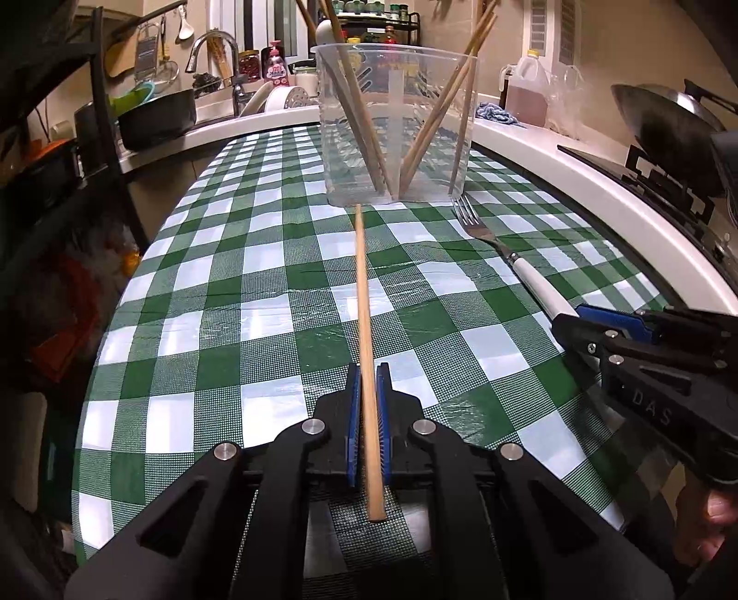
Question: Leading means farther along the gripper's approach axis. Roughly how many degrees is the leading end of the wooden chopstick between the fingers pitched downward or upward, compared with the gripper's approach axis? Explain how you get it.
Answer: Ends: upper [358, 204]; lower [376, 521]
Axis, lower to upper (right, down, forward): x=-0.05, y=-0.65, z=0.75
Fingers: x=-0.01, y=-0.26, z=0.96
Result: 26° upward

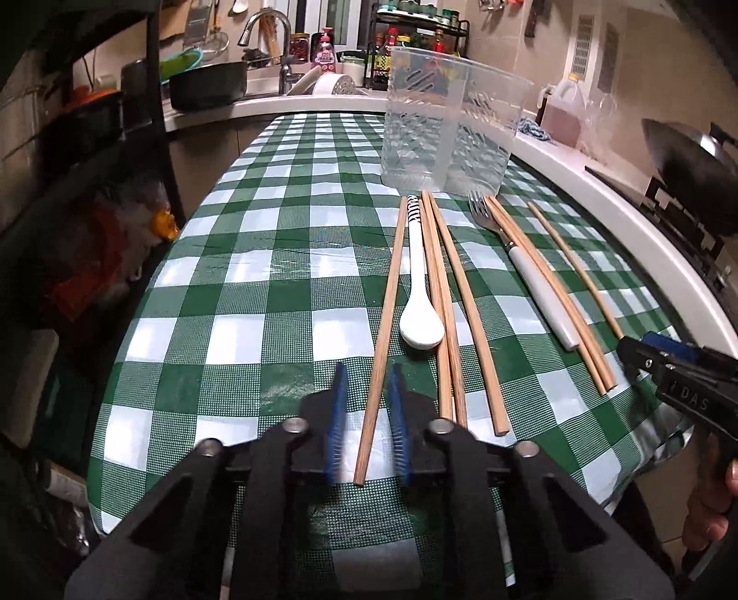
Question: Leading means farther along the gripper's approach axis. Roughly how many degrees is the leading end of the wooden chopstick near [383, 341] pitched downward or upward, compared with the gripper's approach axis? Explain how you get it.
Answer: Ends: upper [404, 196]; lower [358, 485]
Axis, lower to upper (right, down, forward): x=0.16, y=-0.71, z=0.69
Fingers: x=-0.01, y=-0.26, z=0.96
Result: 30° upward

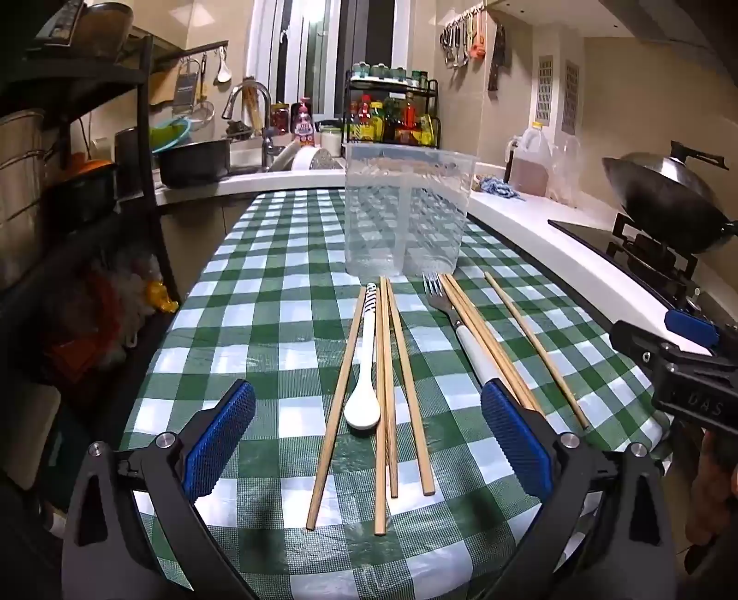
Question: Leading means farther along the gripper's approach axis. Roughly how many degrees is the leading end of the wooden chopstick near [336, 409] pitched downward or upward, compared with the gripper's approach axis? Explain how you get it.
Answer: Ends: upper [364, 287]; lower [309, 530]
Axis, lower to upper (right, down, forward): x=0.10, y=-0.55, z=0.83
Fingers: x=-0.01, y=-0.26, z=0.96
Result: 18° upward

